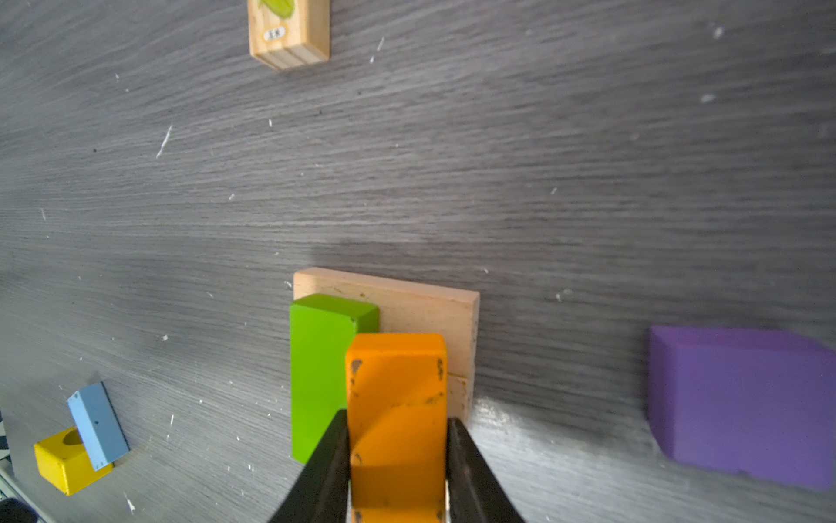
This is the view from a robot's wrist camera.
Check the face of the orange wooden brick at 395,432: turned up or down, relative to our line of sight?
down
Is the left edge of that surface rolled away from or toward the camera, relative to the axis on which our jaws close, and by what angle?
away from the camera by 4 deg
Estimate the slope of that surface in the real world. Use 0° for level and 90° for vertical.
21 deg
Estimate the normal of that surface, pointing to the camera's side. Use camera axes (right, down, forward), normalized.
[0.00, 0.12, -0.99]
